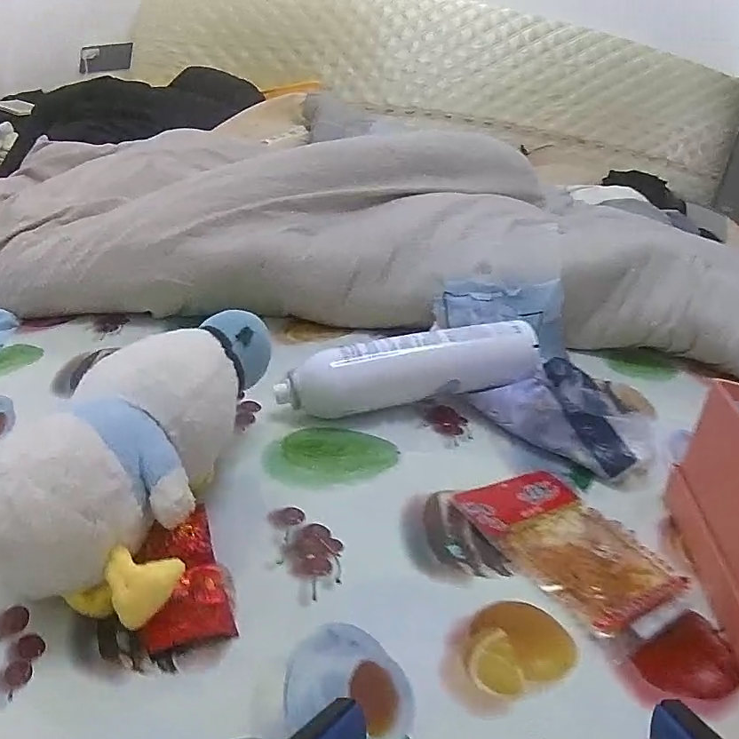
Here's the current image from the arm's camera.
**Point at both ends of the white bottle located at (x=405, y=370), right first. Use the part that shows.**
(x=538, y=347) and (x=274, y=399)

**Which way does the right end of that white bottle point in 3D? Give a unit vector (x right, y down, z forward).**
(0.95, -0.19, 0.25)

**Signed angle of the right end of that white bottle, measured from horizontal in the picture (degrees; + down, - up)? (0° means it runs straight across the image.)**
-11

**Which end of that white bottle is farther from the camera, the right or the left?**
right

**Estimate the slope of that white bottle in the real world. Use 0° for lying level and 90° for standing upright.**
10°

